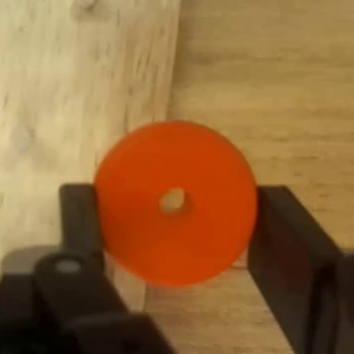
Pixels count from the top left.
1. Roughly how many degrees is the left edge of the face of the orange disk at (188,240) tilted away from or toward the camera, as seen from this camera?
8 degrees toward
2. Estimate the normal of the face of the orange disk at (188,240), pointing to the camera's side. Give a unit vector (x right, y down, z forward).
(0.12, -0.02, -0.99)
